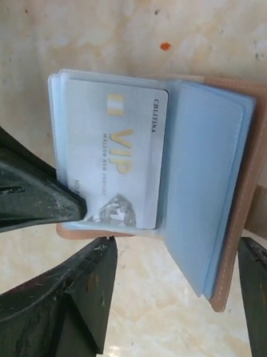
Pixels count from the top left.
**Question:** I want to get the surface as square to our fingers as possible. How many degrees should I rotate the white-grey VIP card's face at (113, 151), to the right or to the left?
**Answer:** 0 degrees

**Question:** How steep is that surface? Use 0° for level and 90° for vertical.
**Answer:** 33 degrees

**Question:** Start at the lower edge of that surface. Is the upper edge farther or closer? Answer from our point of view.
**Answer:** closer

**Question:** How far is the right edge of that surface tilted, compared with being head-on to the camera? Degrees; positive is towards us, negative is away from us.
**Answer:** 11

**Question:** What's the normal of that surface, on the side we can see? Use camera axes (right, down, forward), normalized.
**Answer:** (-0.13, 0.40, -0.91)

